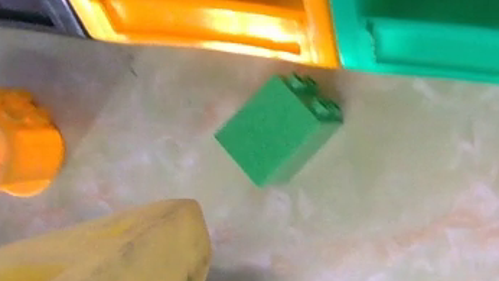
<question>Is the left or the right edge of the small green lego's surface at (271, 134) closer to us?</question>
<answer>right</answer>
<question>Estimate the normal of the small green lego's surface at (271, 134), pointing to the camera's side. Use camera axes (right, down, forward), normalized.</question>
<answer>(-0.44, 0.02, -0.90)</answer>
